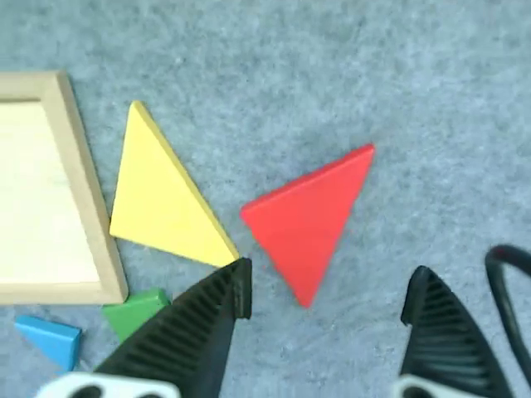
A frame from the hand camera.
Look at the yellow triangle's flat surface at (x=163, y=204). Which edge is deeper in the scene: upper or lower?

the lower edge

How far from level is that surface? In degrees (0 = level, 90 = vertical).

1 deg

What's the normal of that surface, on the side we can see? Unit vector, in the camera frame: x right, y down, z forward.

x=-0.05, y=0.43, z=-0.90

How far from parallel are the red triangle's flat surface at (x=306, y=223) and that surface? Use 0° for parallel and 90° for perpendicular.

1 deg

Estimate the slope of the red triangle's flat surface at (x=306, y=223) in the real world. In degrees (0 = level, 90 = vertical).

0 deg

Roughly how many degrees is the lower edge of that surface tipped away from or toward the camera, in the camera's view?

30 deg away from the camera

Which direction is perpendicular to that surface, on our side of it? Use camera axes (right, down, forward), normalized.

x=-0.06, y=0.45, z=-0.89

